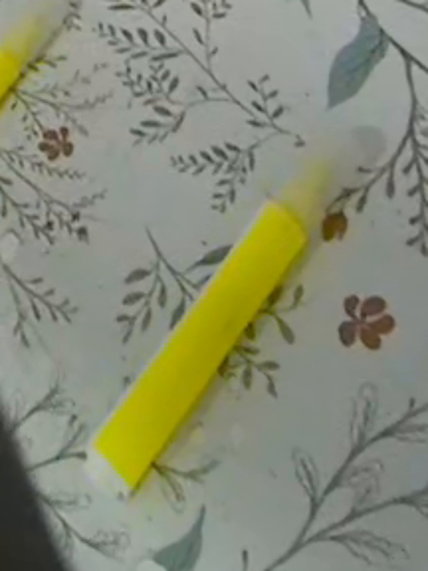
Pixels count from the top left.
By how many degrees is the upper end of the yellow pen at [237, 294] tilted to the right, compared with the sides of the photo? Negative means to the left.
35
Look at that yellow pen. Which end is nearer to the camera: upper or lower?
The lower end
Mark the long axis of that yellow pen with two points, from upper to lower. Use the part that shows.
[358, 122] and [109, 474]
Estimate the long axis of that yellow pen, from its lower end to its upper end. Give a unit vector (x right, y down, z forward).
(0.62, -0.72, 0.31)
